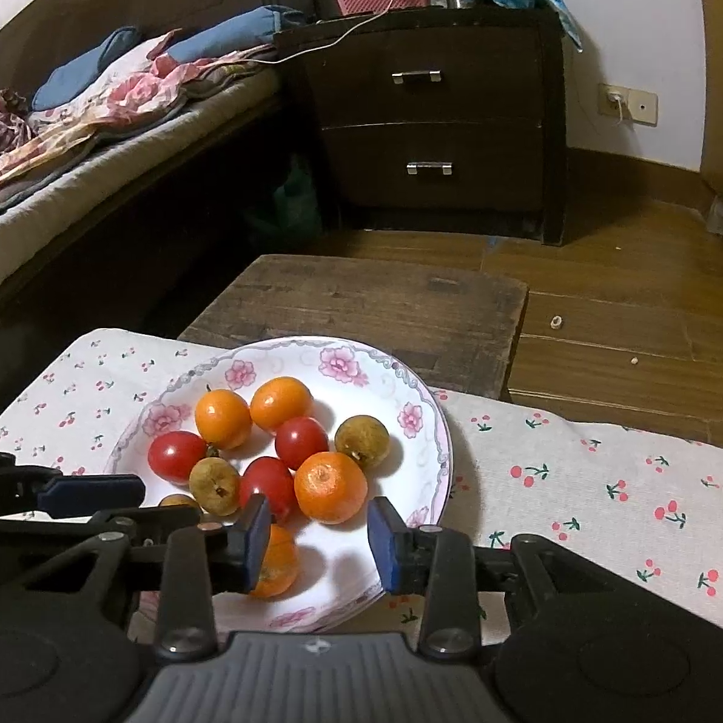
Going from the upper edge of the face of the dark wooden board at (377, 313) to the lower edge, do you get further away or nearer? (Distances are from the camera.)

nearer

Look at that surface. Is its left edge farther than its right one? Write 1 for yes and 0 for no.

1

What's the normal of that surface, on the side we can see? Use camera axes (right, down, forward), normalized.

(-0.15, -0.73, -0.66)

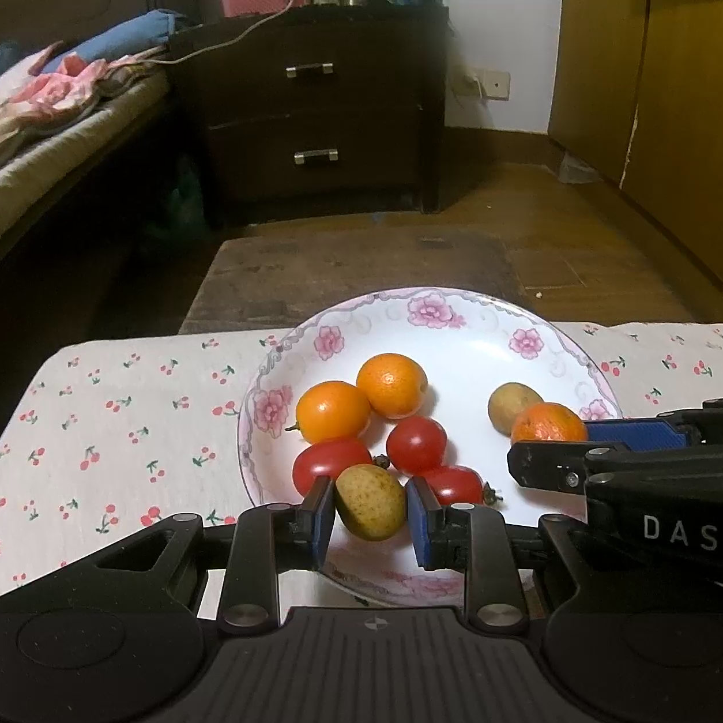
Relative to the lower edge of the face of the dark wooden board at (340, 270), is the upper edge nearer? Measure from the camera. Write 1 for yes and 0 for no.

0

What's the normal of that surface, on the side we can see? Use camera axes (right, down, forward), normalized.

(-0.05, -0.70, -0.71)

